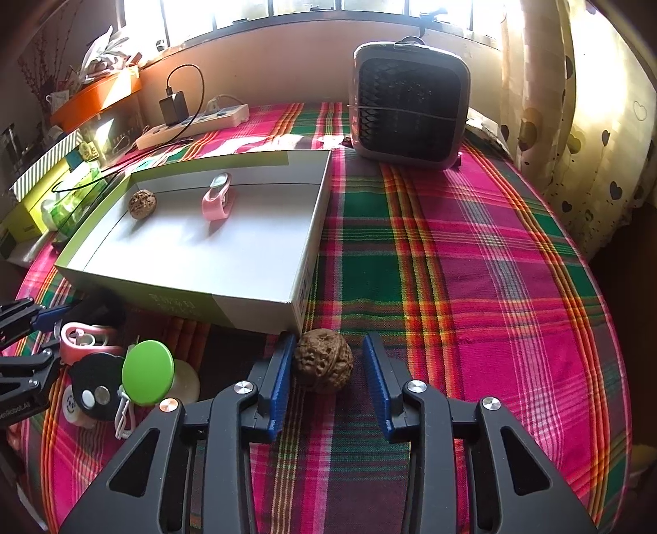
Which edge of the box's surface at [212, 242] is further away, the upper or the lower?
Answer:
upper
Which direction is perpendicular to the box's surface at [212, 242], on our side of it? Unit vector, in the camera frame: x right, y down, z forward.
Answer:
(-0.03, -0.62, -0.78)
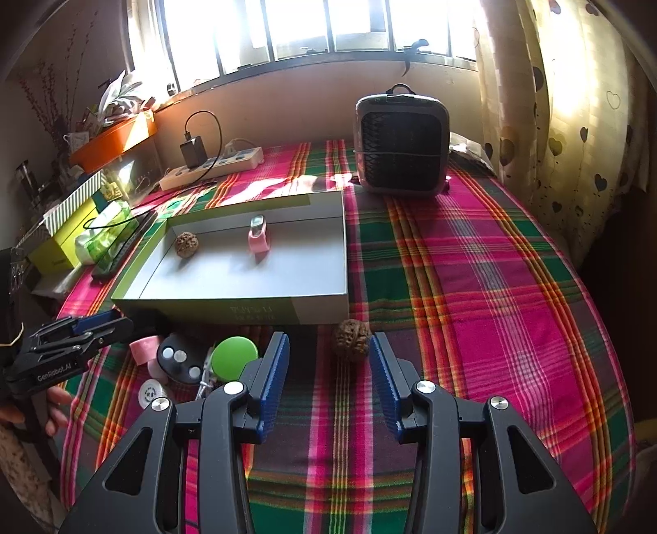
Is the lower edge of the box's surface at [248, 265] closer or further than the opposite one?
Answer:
closer
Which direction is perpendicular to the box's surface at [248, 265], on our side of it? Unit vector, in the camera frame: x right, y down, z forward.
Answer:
(-0.11, -0.69, -0.71)
